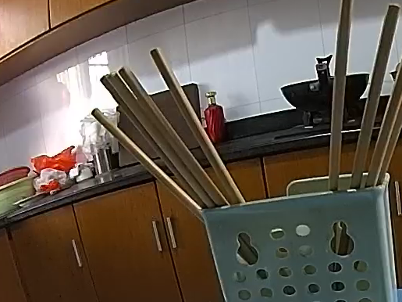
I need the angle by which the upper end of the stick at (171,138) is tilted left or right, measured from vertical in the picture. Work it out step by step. Ends: upper (122,68); lower (221,208)
Result: Left by 35 deg.
